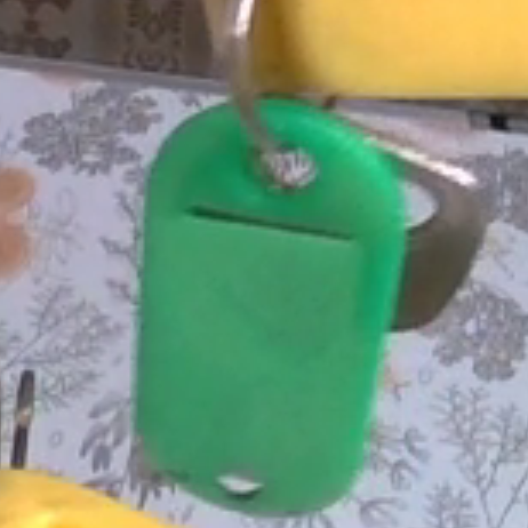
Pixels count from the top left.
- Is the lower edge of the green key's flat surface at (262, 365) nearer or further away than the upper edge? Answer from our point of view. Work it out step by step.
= Normal (right, down, forward): (-0.20, 0.46, -0.87)
Result: Further away
